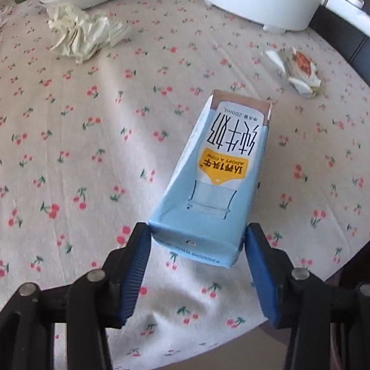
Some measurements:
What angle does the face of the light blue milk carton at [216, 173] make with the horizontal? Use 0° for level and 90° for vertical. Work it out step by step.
Normal (right, down, forward): (0.01, -0.53, -0.85)
Up: (0.12, -0.43, -0.90)
Result: 9 degrees.
